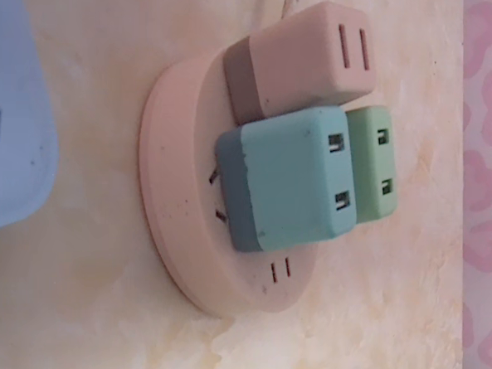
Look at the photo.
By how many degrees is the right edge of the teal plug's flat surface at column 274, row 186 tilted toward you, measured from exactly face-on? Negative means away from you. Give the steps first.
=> Normal (right, down, forward): [-0.54, 0.10, -0.83]
Result: 30
